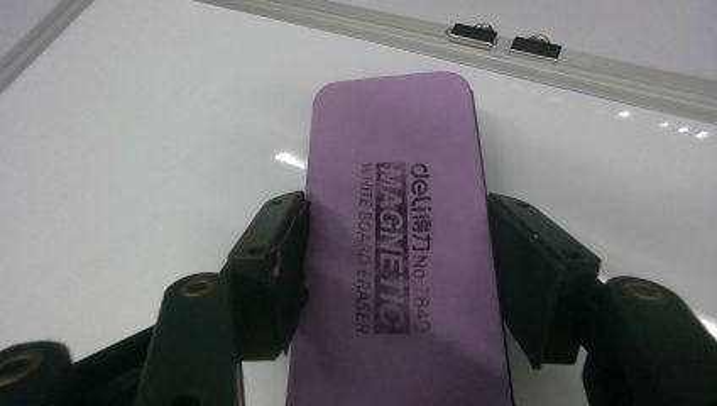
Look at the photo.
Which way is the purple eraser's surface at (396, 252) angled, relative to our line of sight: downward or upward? up
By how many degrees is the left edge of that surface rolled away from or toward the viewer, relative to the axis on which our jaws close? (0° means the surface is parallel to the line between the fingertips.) away by 9°
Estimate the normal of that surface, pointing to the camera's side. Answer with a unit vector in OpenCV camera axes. x=-0.15, y=-0.34, z=-0.93
